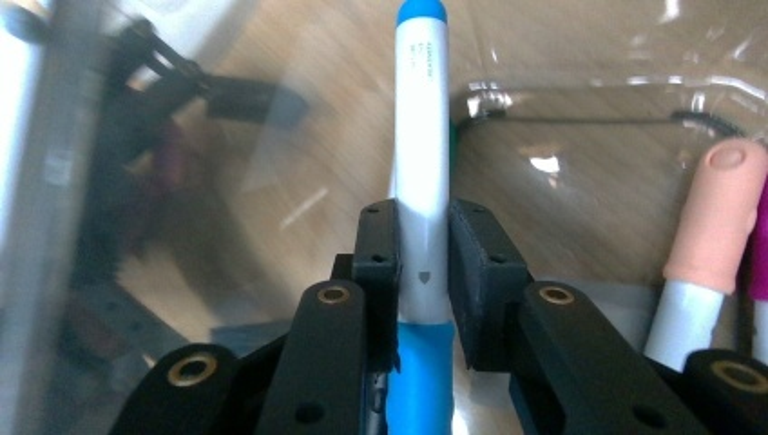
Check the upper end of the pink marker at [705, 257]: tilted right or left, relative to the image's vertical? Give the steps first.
Ends: upper [742, 140]; lower [670, 367]
Result: Right
